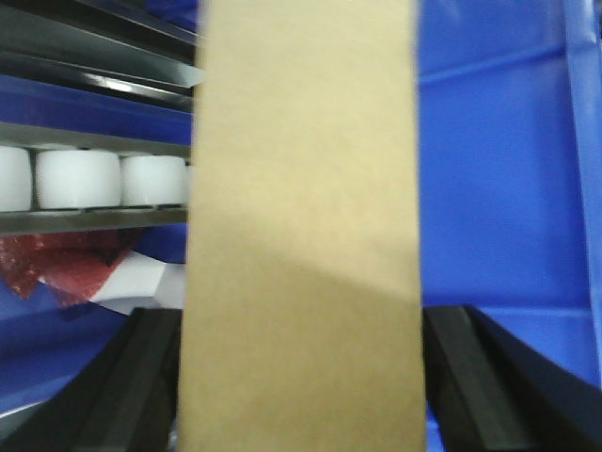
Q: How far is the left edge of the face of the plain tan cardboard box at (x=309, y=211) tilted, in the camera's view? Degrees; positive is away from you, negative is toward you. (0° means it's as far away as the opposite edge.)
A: 2
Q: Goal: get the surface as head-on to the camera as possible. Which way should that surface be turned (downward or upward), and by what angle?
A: turn it 9° down
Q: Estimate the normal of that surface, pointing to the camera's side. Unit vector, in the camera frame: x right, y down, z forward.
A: [-0.06, -0.13, -0.99]
